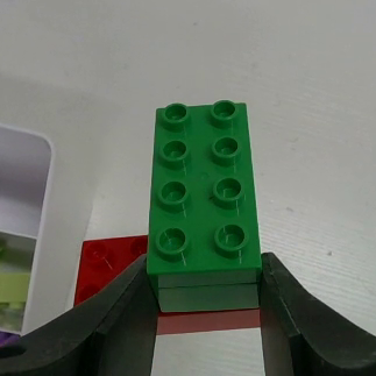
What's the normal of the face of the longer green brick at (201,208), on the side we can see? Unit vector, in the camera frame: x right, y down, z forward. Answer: [-0.10, -0.51, -0.85]
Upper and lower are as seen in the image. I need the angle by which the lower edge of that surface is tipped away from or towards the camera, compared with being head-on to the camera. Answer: 28 degrees towards.
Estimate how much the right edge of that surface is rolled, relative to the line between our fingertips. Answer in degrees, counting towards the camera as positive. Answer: 1
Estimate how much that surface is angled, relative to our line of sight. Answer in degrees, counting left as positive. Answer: 5
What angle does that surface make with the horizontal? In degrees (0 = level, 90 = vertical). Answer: 19 degrees.
